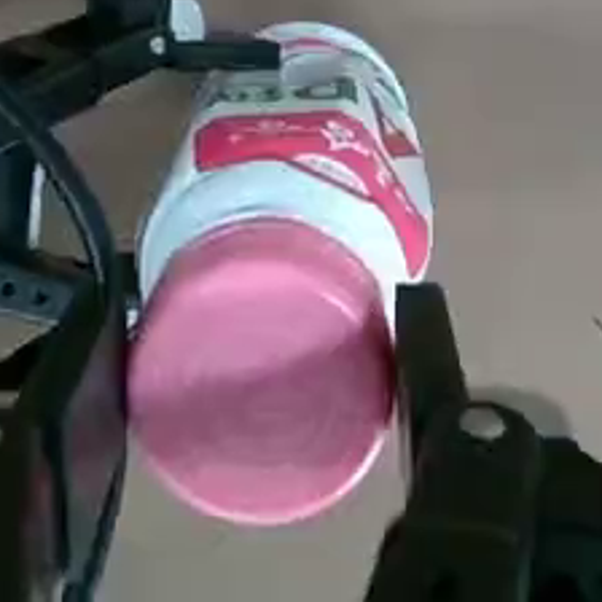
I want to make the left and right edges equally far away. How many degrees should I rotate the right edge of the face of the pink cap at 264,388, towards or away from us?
Turn it away from us by 4°
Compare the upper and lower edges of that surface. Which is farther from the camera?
Lower
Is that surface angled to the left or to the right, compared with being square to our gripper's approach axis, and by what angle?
0°
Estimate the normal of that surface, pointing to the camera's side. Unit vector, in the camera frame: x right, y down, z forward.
(-0.03, 0.29, -0.96)
